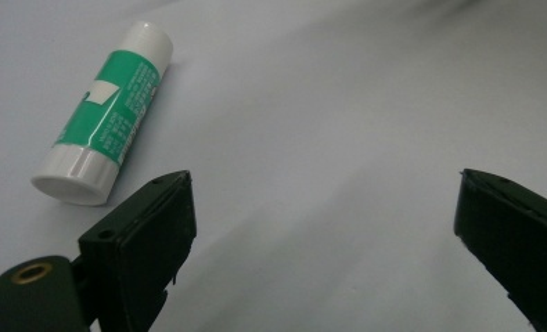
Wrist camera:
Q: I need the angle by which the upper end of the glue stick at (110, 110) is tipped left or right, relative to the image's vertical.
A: 29° right
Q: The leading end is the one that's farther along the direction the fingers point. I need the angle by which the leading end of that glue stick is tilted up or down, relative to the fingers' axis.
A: 40° up
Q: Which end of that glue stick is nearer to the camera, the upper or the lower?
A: lower
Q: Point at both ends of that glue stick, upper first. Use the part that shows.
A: (156, 27) and (60, 200)
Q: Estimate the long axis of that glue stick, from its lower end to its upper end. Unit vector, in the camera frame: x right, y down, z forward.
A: (0.12, -0.84, 0.53)
